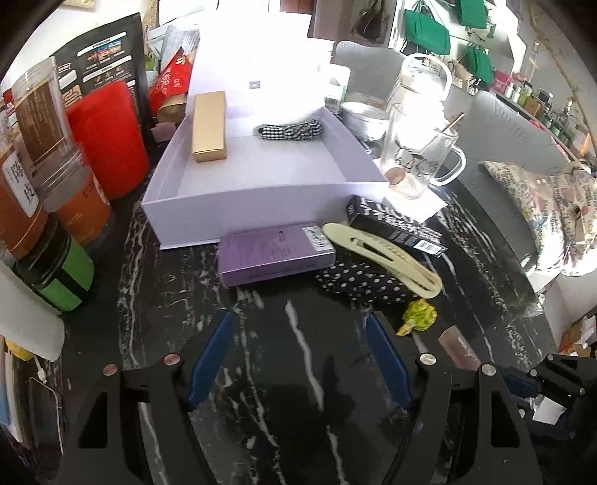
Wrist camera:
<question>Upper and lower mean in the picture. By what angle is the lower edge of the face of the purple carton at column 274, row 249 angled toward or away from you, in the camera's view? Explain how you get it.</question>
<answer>Normal (right, down, forward): (-0.01, -0.81, -0.58)
Result: 53° toward</answer>
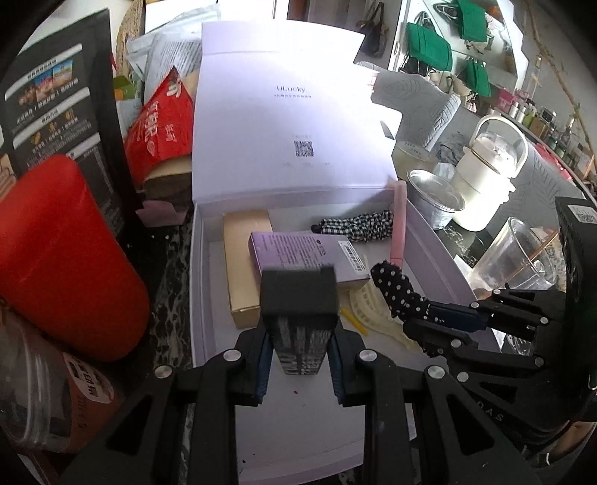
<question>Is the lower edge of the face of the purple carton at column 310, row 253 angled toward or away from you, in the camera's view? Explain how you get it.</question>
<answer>Normal (right, down, forward): (0.35, -0.66, -0.66)
Result: toward</answer>
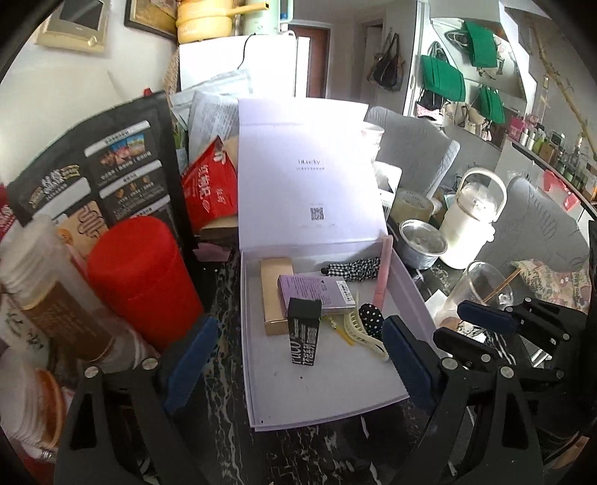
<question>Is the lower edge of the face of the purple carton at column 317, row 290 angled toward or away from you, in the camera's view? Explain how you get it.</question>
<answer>Normal (right, down, forward): (0.31, -0.74, -0.60)
Result: toward</answer>
